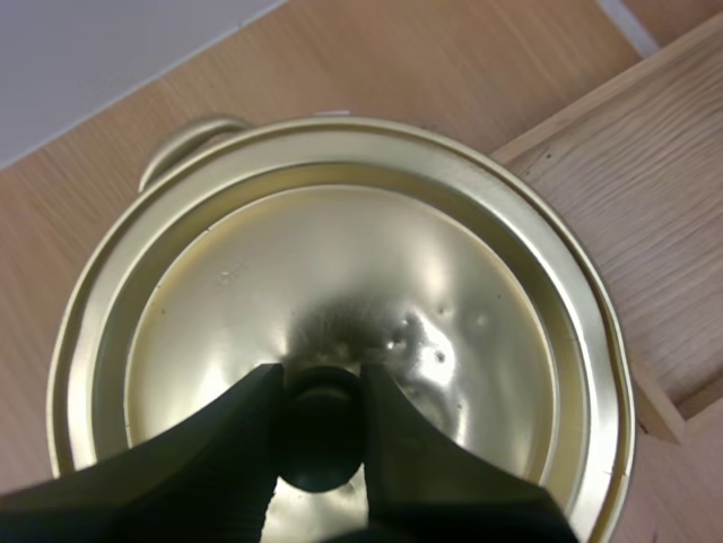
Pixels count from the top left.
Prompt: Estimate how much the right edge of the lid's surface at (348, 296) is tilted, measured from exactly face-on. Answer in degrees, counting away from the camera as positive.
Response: -5

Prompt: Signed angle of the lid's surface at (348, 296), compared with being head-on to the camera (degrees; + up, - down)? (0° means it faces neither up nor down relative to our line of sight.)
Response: -4

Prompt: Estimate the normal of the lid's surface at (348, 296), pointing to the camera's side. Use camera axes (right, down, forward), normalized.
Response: (-0.06, 0.00, -1.00)

